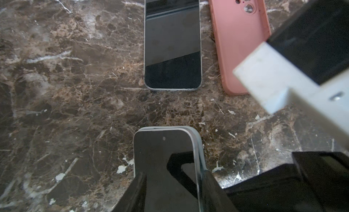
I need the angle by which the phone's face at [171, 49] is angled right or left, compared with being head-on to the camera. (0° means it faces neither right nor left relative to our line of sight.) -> right by 4°
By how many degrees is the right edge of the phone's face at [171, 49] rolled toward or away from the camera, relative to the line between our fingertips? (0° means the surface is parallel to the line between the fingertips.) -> away by 4°
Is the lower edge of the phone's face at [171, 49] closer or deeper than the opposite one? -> closer
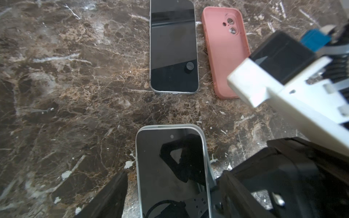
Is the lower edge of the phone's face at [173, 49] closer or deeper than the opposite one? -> closer
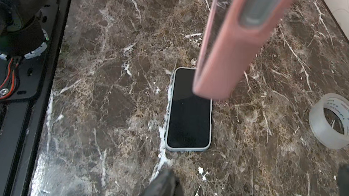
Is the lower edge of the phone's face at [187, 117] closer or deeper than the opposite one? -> closer
